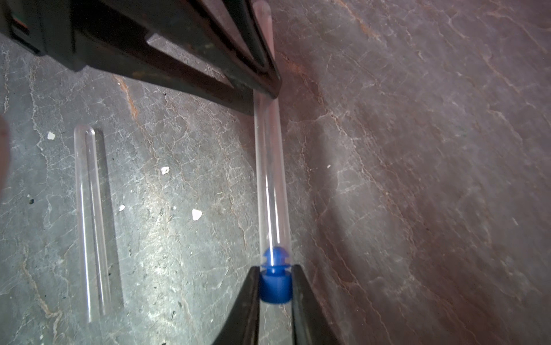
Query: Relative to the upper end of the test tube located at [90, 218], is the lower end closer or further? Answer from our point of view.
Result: closer
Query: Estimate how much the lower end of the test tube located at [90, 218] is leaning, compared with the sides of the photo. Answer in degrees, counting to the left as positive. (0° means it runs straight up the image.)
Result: -5
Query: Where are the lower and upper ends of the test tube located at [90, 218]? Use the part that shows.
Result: [98, 318] and [82, 124]
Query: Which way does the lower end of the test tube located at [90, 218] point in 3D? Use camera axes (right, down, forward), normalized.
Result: [0.34, 0.91, -0.25]
